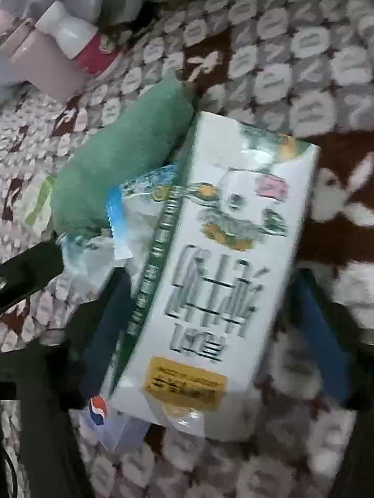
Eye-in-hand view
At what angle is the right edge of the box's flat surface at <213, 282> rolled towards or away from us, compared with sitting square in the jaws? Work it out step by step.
Normal (right, down, forward): [-0.01, -0.03, -1.00]
Line between the fingertips: [1.00, 0.01, -0.06]
Result: 2 degrees away
